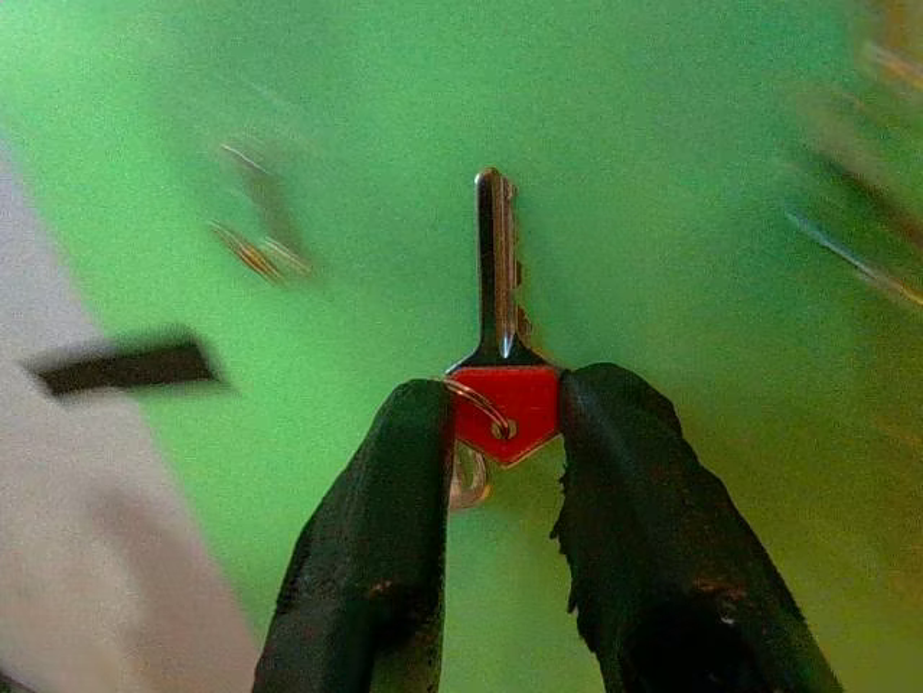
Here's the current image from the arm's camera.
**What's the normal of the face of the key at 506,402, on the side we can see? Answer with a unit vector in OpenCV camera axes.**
x=-0.16, y=0.17, z=-0.97

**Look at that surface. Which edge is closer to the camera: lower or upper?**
Upper

